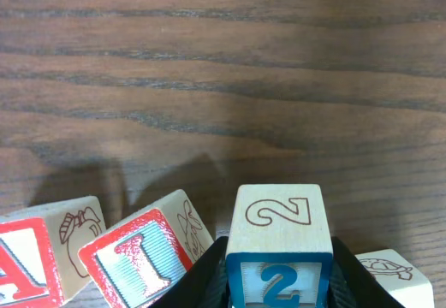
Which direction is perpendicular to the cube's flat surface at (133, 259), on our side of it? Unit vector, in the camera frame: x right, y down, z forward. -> x=-0.11, y=0.06, z=-0.99
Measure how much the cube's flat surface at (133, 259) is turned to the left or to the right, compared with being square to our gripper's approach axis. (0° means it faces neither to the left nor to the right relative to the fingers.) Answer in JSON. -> {"direction": "right", "degrees": 5}
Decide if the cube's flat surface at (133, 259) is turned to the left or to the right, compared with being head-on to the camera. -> Left
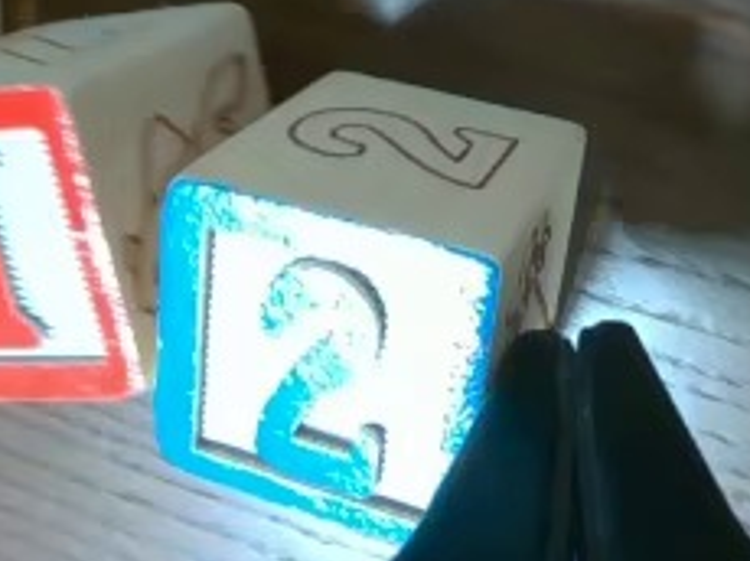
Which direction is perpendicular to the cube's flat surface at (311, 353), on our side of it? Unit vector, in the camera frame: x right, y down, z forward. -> x=-0.38, y=0.41, z=-0.83
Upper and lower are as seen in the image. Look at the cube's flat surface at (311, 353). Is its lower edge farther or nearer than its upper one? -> Farther
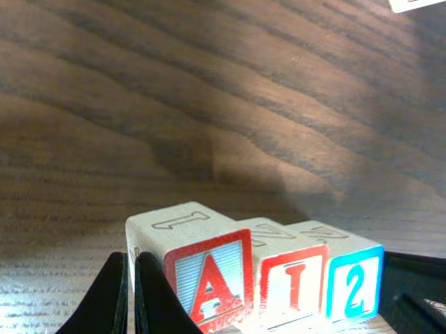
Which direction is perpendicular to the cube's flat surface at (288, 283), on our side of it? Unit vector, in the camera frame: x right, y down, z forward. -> x=0.56, y=0.16, z=-0.81
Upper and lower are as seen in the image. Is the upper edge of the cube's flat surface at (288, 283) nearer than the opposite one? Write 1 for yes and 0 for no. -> 1
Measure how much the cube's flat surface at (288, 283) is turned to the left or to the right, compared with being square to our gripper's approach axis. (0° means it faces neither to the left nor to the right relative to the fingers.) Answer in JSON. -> {"direction": "right", "degrees": 19}
